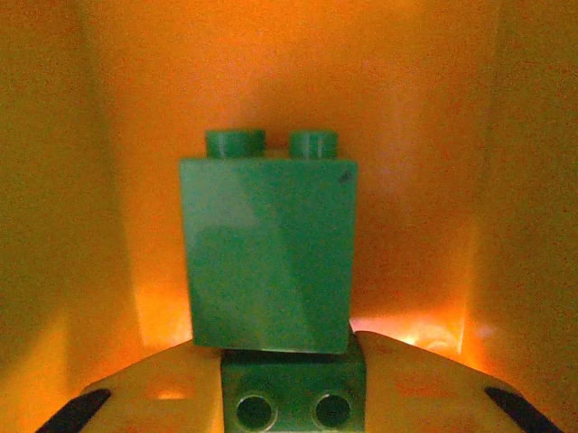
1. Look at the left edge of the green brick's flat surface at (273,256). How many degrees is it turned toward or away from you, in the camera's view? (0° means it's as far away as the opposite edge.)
7° away.
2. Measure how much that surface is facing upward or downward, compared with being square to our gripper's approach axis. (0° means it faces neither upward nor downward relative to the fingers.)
10° up.
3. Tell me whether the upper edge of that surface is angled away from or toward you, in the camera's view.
Toward.
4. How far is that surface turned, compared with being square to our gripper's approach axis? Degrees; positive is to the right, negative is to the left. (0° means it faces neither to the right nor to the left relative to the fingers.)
-3
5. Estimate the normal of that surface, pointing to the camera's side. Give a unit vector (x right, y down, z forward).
(-0.07, 0.27, -0.96)
